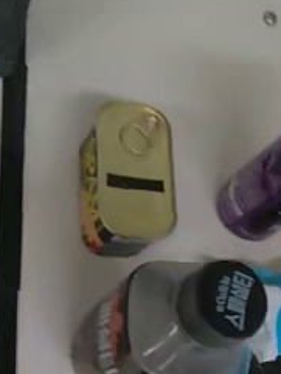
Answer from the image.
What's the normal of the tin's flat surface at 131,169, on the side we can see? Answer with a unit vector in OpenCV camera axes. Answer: x=0.38, y=-0.42, z=-0.83
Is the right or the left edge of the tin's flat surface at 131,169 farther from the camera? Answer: Right.
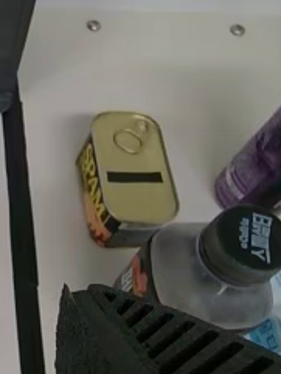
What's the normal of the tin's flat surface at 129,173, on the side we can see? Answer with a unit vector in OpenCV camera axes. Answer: x=0.37, y=-0.53, z=-0.77
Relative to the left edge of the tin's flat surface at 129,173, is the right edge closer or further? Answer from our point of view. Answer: Further.
